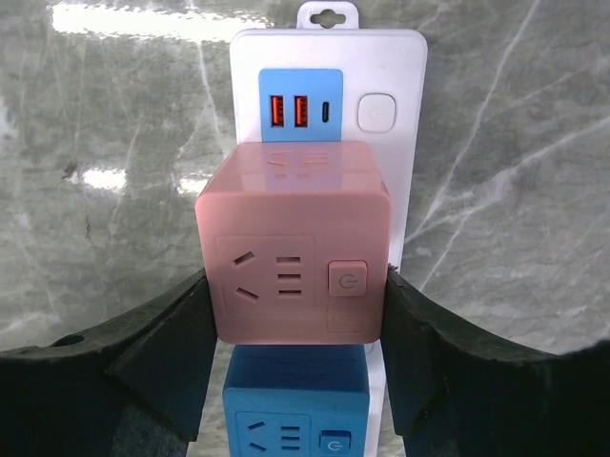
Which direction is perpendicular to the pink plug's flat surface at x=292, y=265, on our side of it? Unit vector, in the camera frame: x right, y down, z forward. [-0.05, 0.45, -0.89]
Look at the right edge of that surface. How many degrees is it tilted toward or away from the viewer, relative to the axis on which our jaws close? toward by 1°
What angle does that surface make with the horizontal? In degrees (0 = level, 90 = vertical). 1°
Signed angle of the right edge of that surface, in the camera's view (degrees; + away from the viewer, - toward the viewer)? -5
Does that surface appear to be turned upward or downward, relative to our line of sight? down
